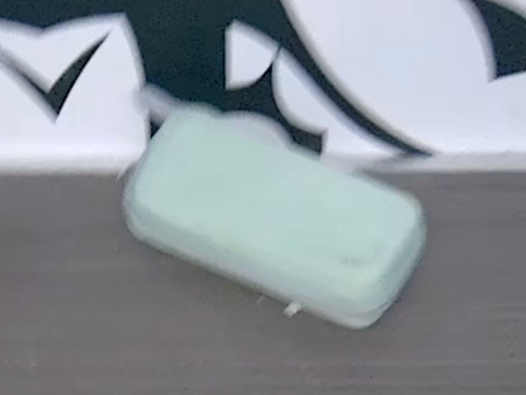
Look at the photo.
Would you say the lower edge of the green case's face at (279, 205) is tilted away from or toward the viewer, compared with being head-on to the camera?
toward the viewer

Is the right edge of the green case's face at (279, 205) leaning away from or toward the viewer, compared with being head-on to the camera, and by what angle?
toward the viewer by 6 degrees

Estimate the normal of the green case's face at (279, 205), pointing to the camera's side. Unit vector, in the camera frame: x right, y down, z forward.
[-0.09, -0.67, -0.74]

